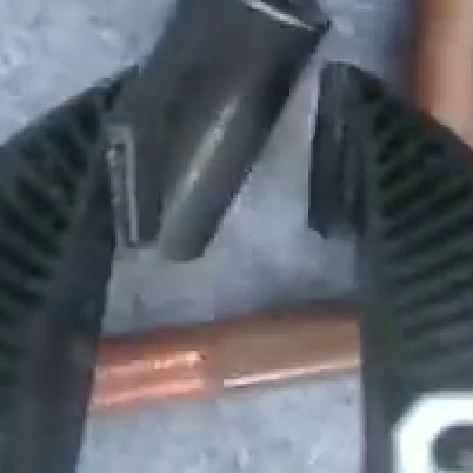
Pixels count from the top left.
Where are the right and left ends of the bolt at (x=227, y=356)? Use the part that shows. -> (x=359, y=334) and (x=91, y=379)
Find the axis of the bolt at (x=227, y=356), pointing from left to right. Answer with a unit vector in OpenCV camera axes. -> (0.97, -0.15, -0.19)
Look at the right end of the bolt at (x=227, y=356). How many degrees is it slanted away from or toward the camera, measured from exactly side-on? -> Toward the camera by 13 degrees.
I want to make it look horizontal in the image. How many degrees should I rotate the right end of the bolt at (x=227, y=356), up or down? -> Turn it down by 10 degrees.
